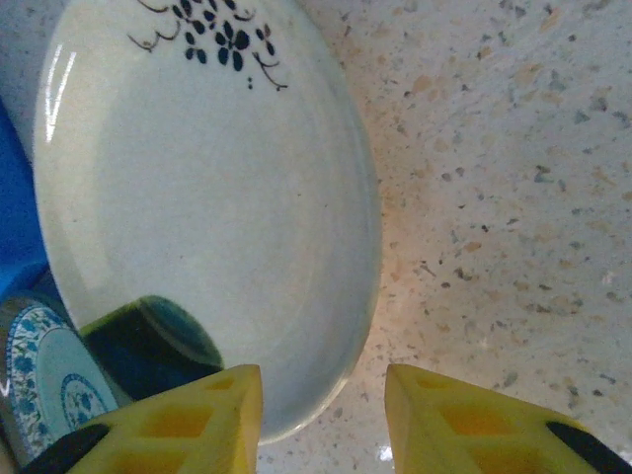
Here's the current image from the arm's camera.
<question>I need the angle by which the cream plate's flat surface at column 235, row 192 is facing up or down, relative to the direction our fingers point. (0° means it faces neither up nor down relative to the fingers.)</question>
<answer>Up by 14 deg</answer>
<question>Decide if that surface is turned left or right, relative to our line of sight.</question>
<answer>Left</answer>
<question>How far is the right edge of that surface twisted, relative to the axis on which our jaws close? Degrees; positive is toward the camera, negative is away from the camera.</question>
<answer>31</answer>
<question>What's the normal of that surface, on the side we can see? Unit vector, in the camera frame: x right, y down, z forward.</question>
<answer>x=-0.52, y=0.18, z=-0.83</answer>
